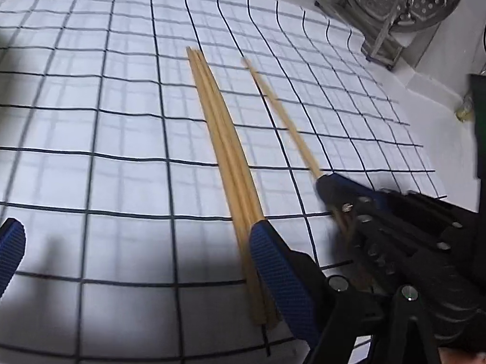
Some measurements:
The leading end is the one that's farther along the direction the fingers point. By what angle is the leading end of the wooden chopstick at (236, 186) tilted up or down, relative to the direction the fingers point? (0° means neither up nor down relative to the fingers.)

Up by 36°.

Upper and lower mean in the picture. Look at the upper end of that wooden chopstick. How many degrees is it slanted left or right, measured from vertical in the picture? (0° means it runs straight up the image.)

Left by 13°.

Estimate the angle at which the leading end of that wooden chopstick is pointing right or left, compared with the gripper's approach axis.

Left by 2°.

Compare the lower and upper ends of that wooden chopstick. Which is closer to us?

Lower.

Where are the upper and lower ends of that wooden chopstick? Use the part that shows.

(195, 46) and (261, 329)

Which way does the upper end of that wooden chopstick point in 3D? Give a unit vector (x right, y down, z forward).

x=-0.23, y=-0.86, z=0.46

